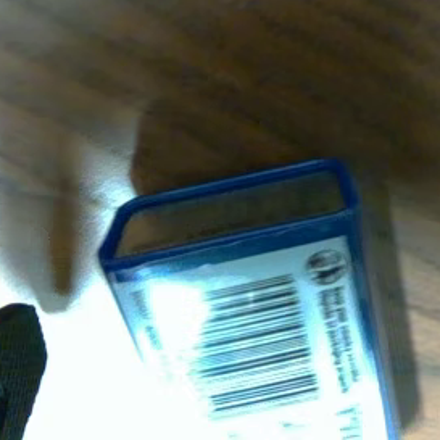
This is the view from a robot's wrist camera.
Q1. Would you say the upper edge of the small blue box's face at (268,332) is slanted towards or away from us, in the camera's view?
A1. towards

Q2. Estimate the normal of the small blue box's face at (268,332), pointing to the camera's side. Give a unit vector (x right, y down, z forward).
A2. x=-0.08, y=0.49, z=-0.87

